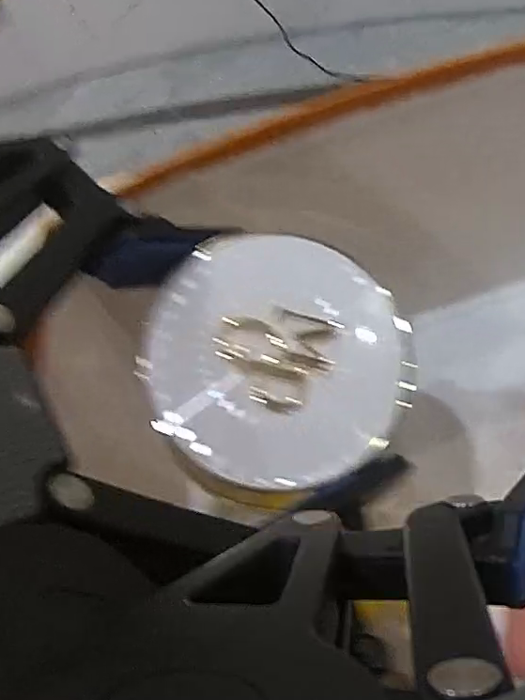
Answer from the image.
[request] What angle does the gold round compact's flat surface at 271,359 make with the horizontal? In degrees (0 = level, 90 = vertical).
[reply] 27°
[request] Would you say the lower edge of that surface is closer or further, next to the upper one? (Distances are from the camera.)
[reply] closer
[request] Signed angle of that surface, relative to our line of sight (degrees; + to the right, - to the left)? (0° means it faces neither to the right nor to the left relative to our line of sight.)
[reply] -2
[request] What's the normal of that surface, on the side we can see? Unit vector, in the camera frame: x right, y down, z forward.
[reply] [-0.05, -0.38, -0.92]
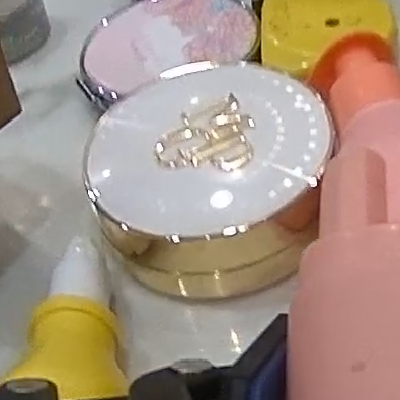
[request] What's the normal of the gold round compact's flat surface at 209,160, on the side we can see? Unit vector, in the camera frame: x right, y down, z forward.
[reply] [-0.21, -0.66, -0.72]
